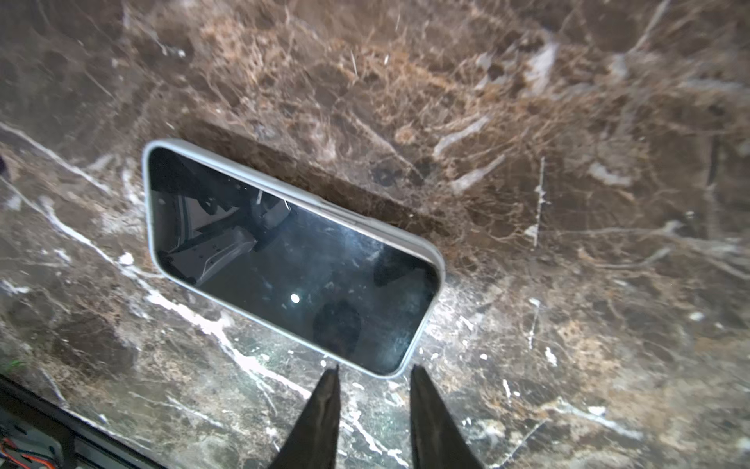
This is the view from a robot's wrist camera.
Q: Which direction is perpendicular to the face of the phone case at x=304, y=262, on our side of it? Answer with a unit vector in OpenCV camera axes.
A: [-0.24, 0.37, -0.90]
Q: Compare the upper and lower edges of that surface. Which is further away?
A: the lower edge
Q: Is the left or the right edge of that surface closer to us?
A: the right edge
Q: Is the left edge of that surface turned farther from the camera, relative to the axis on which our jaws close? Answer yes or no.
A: yes
